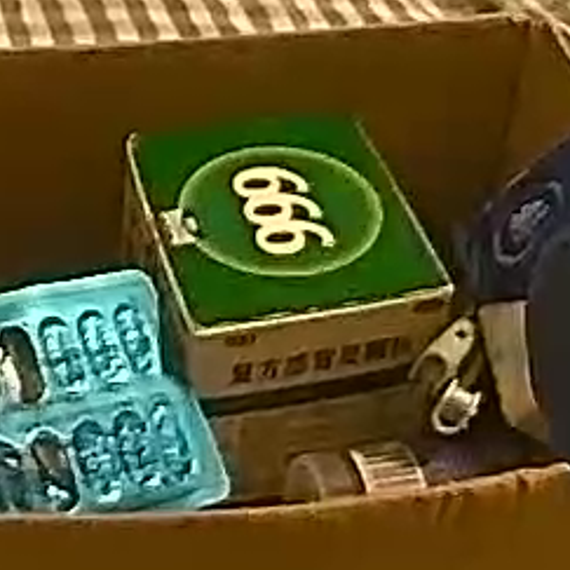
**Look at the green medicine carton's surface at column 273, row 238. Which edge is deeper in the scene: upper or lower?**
The upper edge

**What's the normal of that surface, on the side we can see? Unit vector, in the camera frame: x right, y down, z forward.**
[0.08, -0.74, -0.67]

